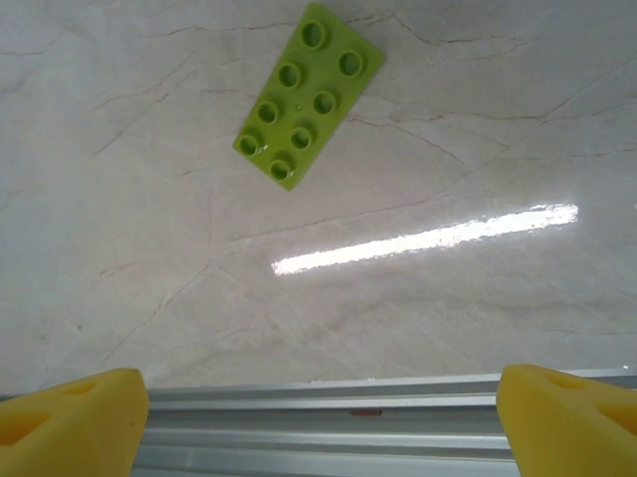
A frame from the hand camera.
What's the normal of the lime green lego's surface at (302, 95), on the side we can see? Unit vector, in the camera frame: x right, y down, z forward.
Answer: (-0.33, 0.40, -0.86)
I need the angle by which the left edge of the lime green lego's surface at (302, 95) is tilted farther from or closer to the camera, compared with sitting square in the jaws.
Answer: farther by 20°
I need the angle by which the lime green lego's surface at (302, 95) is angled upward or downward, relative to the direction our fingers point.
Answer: up by 1°
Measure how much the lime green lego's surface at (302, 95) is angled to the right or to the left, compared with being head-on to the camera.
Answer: left by 22°
